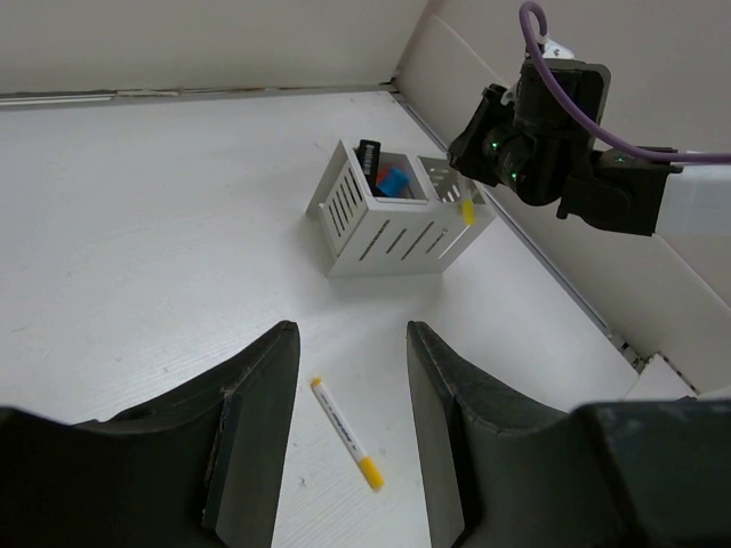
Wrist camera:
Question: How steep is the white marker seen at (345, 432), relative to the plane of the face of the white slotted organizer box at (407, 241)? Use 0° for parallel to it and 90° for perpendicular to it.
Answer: 72°

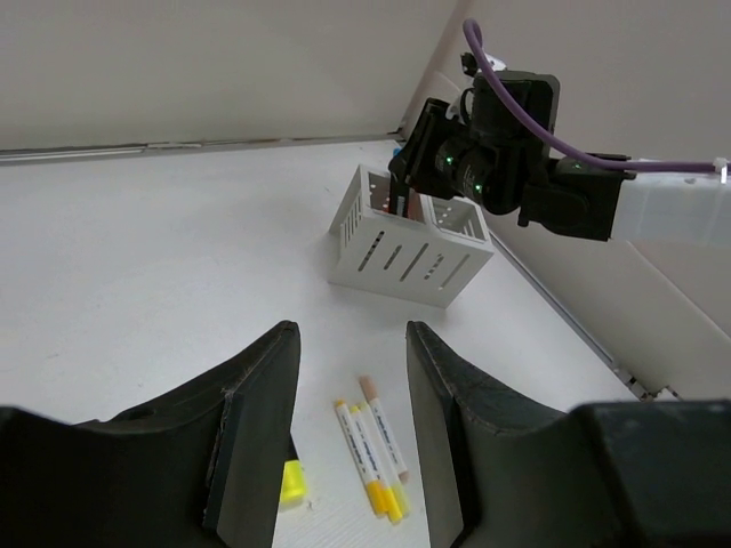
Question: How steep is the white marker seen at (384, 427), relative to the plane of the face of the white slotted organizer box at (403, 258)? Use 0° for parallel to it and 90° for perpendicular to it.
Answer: 70°

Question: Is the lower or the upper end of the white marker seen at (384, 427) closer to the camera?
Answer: the lower end

